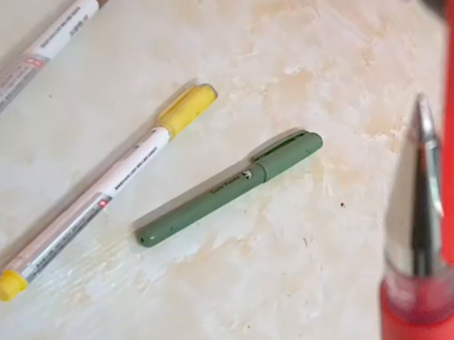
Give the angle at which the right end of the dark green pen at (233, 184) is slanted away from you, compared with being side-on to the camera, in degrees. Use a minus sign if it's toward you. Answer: 40
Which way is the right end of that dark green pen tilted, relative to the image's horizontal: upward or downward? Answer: Up.
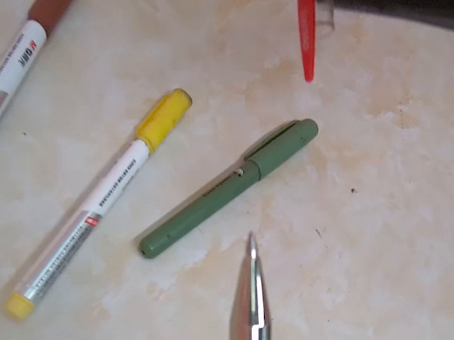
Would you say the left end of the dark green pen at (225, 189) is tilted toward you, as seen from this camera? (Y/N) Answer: Y
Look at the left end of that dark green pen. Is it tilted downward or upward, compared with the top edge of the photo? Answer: Down.
